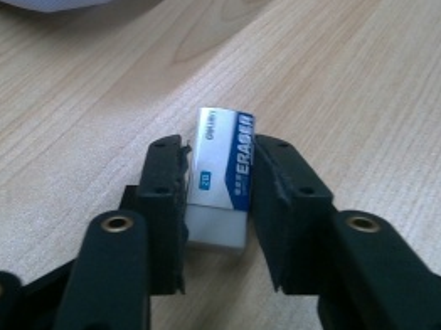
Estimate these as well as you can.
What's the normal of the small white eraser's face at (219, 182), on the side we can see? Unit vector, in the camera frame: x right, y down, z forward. [0.16, -0.34, -0.93]
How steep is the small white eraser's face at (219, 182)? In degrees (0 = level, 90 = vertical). 6 degrees
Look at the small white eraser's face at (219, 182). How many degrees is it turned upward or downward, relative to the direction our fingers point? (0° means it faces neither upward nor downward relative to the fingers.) 40 degrees upward
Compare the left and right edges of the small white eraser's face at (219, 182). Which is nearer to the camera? the left edge
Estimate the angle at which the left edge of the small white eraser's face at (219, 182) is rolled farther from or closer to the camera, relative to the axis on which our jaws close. 3 degrees closer to the camera
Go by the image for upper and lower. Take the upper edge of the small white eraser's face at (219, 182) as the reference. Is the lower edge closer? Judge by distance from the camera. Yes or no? yes
